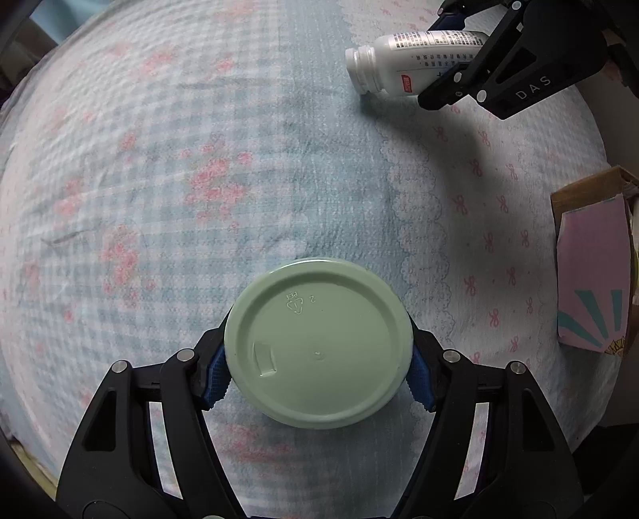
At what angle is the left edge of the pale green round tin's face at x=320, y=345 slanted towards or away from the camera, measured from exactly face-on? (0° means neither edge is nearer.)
2° towards the camera.

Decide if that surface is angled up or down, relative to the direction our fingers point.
Up.

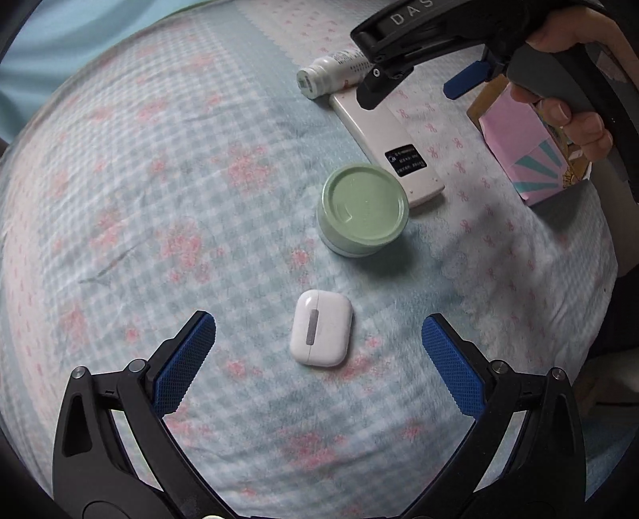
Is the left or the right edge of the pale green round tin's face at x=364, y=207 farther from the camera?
The right edge.

